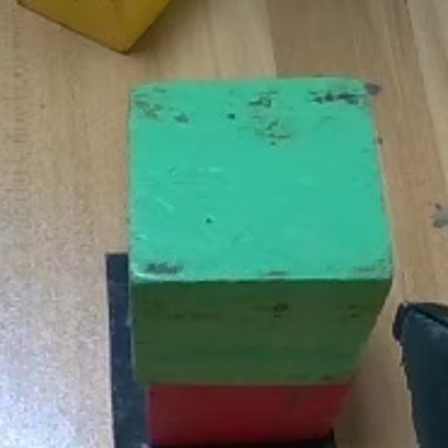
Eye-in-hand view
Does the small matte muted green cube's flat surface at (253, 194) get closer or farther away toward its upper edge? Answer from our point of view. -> farther away
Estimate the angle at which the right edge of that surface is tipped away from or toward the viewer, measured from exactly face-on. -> 7 degrees away from the viewer
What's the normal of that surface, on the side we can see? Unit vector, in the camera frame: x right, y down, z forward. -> [0.08, -0.54, -0.84]
